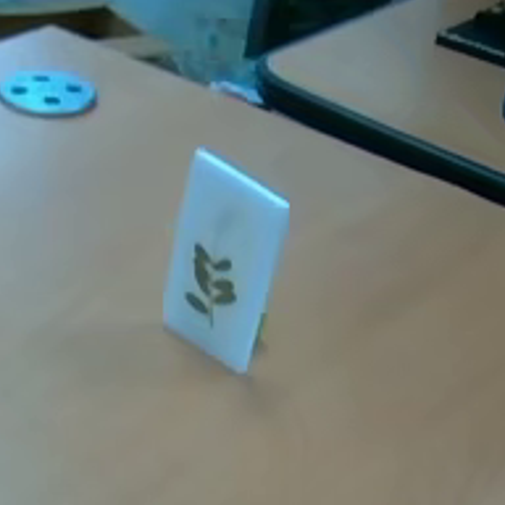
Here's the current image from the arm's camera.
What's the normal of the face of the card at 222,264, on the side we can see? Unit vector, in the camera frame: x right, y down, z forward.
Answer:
[-0.61, 0.13, -0.78]
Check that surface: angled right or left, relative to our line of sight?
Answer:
Left
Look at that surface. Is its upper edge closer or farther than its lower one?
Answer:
Closer
